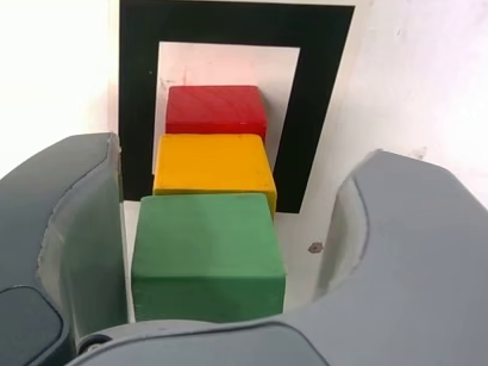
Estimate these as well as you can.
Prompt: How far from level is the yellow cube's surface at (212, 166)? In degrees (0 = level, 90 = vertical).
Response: 88°

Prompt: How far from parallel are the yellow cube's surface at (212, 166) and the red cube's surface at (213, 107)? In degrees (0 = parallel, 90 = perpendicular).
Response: 2°

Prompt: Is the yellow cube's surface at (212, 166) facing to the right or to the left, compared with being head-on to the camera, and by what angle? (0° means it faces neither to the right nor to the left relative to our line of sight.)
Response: 2° right

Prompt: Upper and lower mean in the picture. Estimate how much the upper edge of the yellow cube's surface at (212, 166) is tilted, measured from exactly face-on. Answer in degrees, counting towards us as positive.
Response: -61

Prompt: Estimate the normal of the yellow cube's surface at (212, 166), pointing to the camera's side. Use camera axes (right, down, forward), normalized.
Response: (0.06, -0.86, -0.51)

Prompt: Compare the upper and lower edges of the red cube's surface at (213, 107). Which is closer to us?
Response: Lower

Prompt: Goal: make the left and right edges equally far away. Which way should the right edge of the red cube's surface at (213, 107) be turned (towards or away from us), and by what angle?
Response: Turn it 3° towards us

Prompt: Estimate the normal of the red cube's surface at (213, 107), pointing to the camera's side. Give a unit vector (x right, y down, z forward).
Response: (0.07, -0.83, -0.55)

